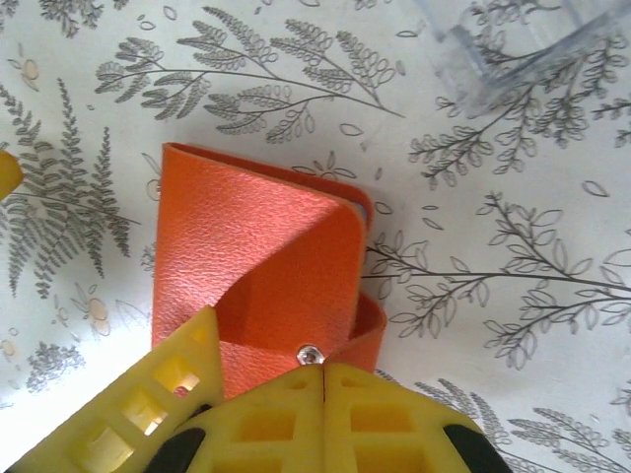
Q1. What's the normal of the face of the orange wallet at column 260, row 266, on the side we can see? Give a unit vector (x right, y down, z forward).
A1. [-0.44, 0.23, -0.87]

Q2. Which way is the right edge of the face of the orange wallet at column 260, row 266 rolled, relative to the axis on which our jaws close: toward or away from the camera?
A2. Toward the camera

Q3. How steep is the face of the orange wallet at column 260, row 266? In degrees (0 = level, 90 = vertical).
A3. 4°

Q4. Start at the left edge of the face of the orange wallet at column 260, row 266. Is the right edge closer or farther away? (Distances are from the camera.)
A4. Closer

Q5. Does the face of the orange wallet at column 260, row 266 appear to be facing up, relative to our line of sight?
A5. Nope

